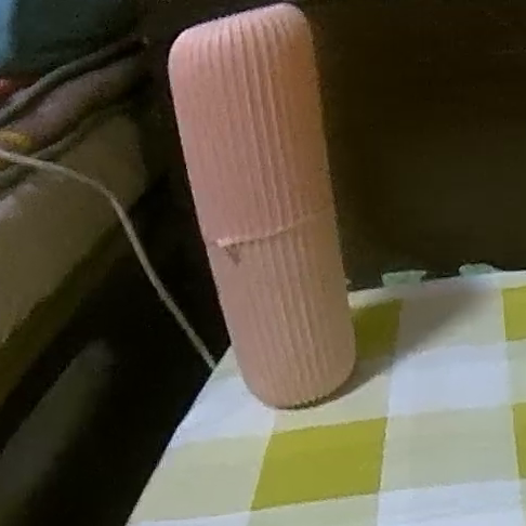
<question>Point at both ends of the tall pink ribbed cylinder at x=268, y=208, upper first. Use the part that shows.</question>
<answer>x=234, y=14 and x=313, y=405</answer>
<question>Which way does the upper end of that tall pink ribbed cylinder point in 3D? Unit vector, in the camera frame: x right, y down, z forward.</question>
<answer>(-0.25, -0.90, -0.37)</answer>
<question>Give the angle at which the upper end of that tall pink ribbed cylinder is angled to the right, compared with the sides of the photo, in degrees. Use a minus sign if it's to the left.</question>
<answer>-11</answer>
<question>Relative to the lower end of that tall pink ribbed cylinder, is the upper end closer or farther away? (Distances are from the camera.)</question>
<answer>closer</answer>
